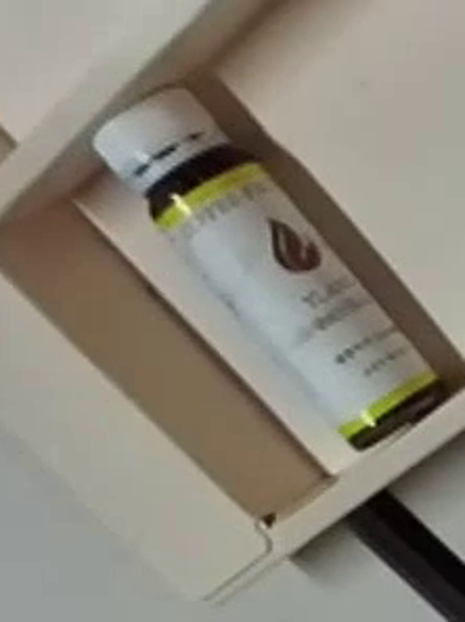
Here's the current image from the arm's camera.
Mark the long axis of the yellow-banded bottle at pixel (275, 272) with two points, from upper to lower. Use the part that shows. (130, 105) and (404, 423)
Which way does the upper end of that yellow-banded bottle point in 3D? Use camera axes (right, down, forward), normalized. [-0.59, -0.79, 0.15]
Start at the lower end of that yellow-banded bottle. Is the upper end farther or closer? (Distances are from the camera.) Farther
